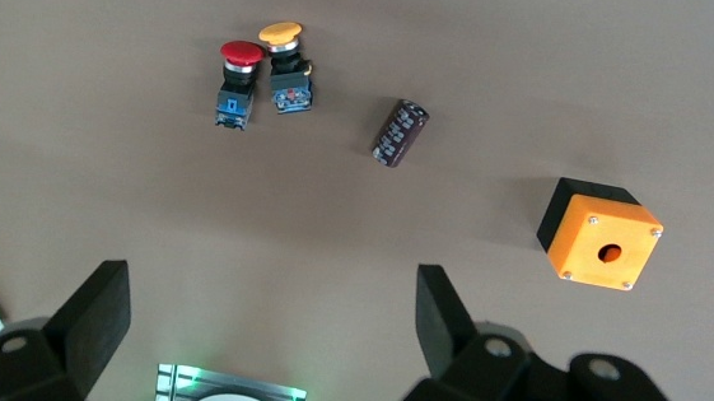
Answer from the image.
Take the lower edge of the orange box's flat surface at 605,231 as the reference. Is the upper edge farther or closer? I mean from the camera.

Closer.

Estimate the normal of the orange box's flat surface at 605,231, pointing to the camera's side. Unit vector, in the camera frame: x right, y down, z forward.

[-0.01, 0.53, -0.85]

